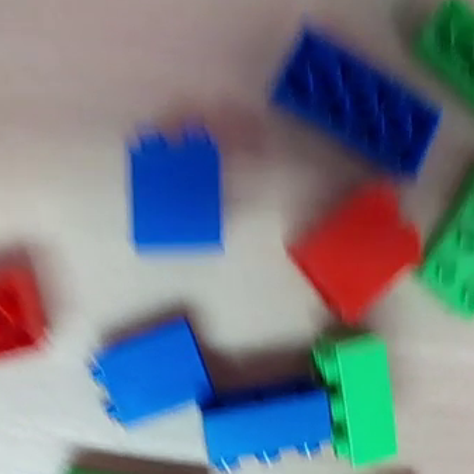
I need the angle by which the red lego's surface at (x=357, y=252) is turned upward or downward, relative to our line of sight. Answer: 0 degrees.
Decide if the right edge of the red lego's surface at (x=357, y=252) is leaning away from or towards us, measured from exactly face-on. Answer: Away from us.
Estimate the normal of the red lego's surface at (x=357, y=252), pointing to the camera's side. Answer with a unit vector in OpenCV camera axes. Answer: [0.09, -0.02, -1.00]
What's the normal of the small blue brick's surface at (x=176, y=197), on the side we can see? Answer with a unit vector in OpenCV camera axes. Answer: [0.10, 0.00, -1.00]
